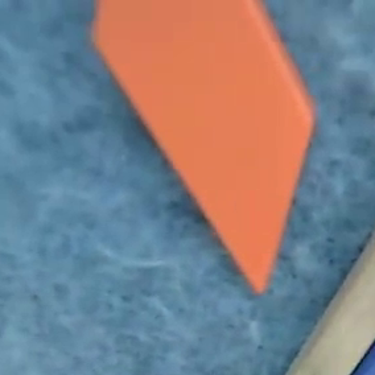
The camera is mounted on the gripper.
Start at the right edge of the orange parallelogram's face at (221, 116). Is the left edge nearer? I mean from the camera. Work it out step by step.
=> Normal (right, down, forward): x=-0.27, y=0.32, z=-0.91
Result: No.
